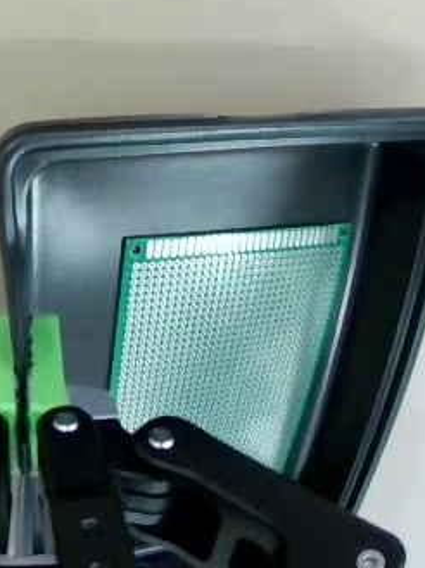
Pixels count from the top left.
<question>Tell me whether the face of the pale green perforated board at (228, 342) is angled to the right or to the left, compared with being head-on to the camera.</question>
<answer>To the right.</answer>
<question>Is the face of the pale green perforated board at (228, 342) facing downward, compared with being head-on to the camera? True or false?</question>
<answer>True.</answer>
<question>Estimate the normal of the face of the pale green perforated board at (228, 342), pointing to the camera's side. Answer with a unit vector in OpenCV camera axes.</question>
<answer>(0.38, 0.46, -0.80)</answer>
